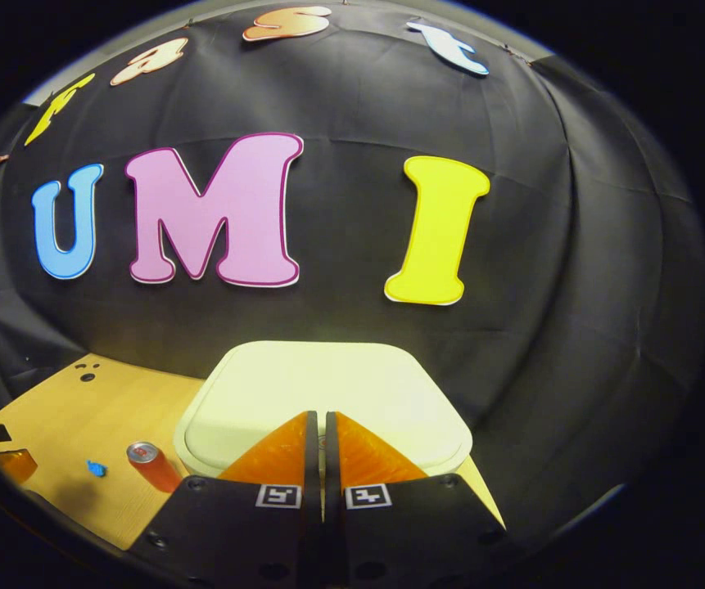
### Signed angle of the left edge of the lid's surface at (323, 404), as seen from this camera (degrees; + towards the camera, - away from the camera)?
3

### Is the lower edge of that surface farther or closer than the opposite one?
Closer

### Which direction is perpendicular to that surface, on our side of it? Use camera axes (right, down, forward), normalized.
x=0.06, y=-0.98, z=-0.21

